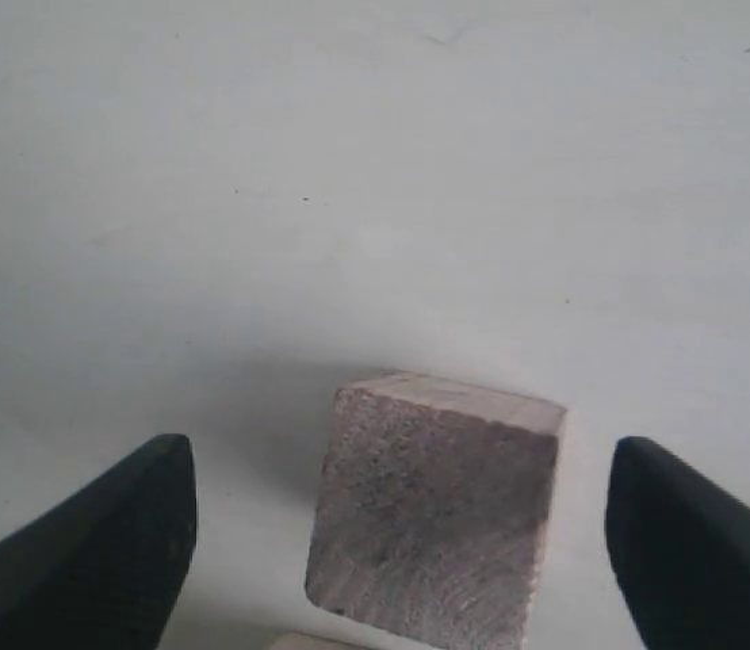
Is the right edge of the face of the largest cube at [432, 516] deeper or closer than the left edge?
closer

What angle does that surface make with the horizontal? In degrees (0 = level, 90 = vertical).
1°

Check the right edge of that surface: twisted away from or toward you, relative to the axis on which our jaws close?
toward

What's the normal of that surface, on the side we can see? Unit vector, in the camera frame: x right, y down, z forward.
(-0.32, 0.01, -0.95)

